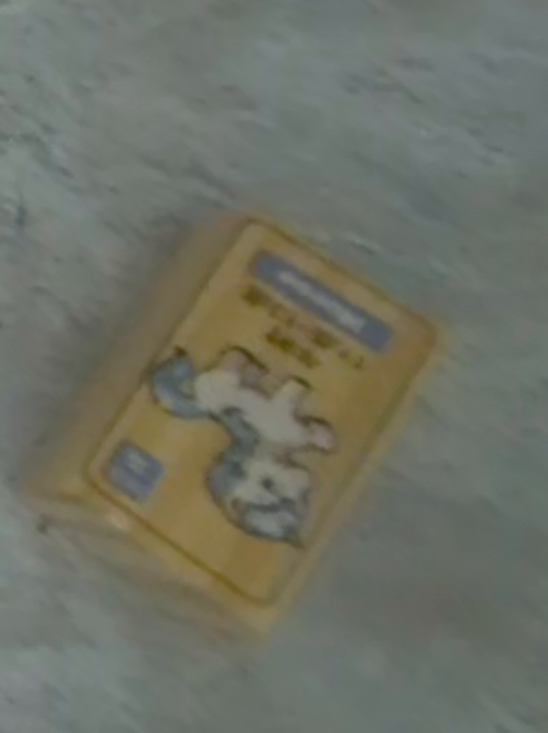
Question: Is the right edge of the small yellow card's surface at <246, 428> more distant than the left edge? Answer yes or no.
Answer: yes

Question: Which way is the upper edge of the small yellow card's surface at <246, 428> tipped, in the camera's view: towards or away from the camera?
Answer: away

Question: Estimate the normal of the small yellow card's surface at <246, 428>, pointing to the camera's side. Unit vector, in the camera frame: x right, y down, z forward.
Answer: (0.48, -0.24, -0.84)

